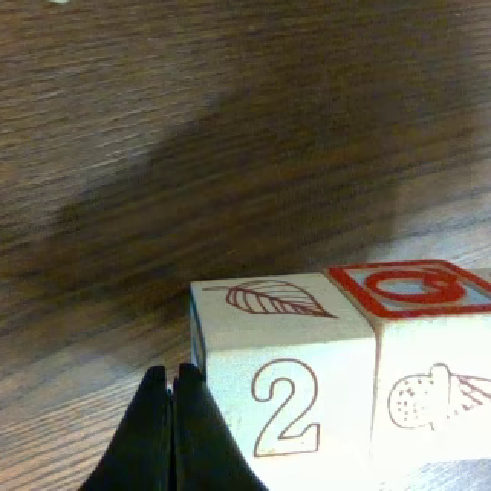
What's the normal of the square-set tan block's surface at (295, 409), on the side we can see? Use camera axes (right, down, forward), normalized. (0.19, 0.30, -0.94)
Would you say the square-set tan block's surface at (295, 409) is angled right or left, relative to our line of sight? right
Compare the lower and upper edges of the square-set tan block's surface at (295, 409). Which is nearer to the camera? upper
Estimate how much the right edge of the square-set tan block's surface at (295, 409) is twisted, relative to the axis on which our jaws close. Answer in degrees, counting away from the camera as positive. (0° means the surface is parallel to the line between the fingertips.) 4
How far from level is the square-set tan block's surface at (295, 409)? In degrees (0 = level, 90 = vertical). 21°
